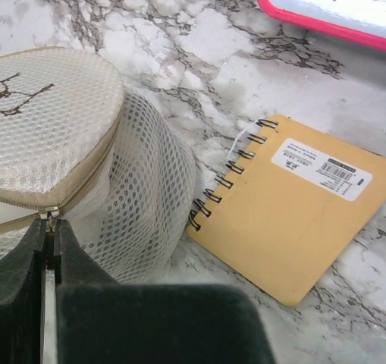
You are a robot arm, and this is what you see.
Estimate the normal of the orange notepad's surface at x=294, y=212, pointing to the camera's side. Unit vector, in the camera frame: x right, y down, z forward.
x=-0.20, y=-0.22, z=-0.96
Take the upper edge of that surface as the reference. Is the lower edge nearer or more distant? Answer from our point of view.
nearer
